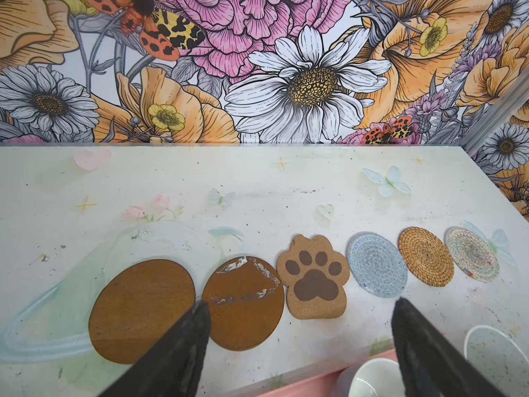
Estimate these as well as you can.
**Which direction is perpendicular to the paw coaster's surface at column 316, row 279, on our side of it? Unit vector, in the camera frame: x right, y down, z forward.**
[0.09, -0.60, -0.80]

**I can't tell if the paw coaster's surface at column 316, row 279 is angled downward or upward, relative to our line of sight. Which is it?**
Up

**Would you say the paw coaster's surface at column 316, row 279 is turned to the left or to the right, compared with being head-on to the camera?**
Right

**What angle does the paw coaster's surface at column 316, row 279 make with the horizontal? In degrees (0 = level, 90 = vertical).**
0°

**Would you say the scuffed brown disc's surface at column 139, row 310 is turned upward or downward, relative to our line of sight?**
Up

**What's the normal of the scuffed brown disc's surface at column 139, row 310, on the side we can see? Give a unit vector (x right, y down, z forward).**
[0.03, -0.58, -0.81]

